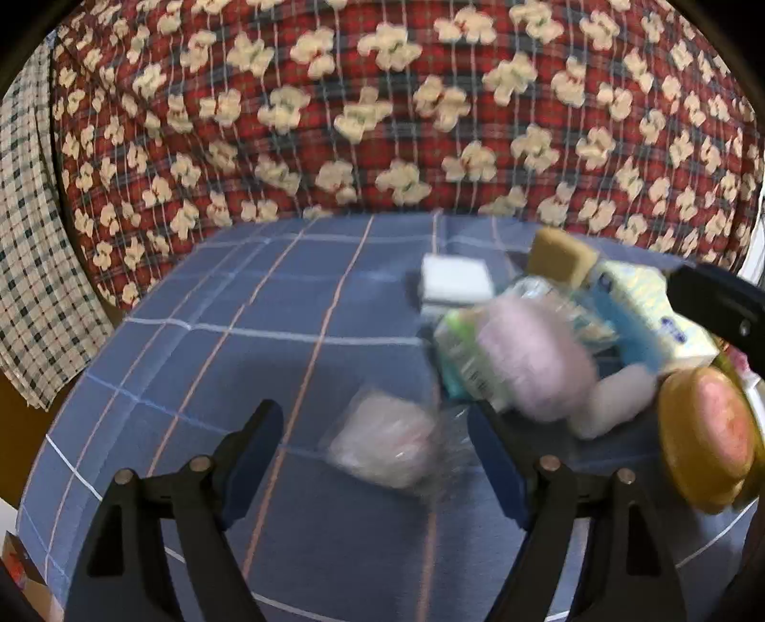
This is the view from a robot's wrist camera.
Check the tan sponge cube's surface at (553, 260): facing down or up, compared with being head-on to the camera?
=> down
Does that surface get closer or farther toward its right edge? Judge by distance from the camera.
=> closer
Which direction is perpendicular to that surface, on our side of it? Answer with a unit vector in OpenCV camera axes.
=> x=-0.90, y=0.31, z=-0.31
